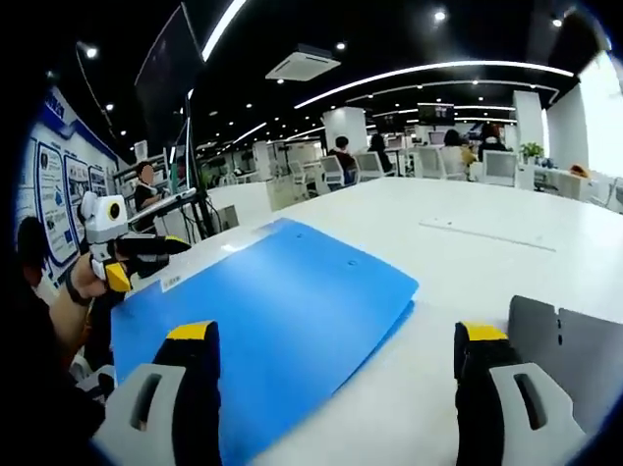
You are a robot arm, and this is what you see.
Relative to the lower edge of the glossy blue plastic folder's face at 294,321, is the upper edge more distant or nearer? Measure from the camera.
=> more distant
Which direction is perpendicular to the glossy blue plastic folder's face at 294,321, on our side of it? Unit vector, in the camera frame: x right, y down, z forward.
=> [-0.06, -0.79, -0.60]
